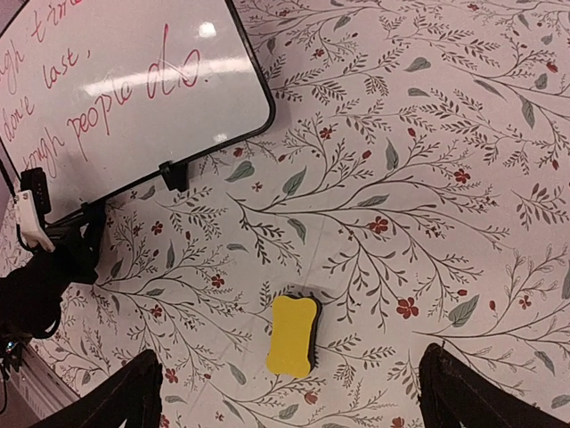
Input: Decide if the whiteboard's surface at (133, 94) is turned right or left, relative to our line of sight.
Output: Left
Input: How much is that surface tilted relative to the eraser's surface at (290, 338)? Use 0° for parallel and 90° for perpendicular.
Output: 44 degrees
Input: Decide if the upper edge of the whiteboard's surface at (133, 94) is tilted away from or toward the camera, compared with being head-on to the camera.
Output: Toward
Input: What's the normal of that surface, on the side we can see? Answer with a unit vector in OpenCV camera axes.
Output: (-0.17, 0.47, -0.86)
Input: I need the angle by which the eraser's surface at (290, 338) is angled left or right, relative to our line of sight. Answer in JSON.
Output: {"direction": "left", "degrees": 18}
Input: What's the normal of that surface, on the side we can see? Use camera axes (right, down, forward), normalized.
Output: (-0.32, -0.26, -0.91)
